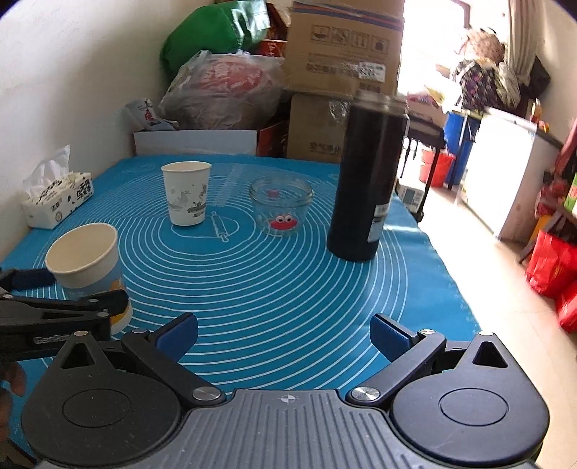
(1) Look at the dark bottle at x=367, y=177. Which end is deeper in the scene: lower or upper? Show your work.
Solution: Ends: upper x=381, y=94; lower x=348, y=260
Axis, lower to upper (right, down, forward): x=0.09, y=-0.87, z=-0.49
Result: the lower end
